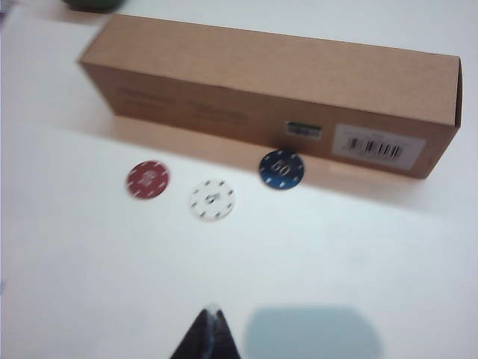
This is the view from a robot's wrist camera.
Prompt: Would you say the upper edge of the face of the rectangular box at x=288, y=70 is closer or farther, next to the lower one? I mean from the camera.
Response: Farther.

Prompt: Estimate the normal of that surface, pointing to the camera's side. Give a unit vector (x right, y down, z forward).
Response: x=-0.15, y=-0.44, z=-0.89

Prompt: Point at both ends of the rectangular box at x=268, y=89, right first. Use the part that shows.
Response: x=459, y=125 and x=81, y=54

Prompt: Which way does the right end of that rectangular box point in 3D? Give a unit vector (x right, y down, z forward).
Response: x=0.93, y=0.25, z=-0.26

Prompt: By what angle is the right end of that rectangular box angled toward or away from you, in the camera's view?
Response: Toward by 18°.

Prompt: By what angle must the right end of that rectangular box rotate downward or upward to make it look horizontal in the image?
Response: Turn it up by 11°.

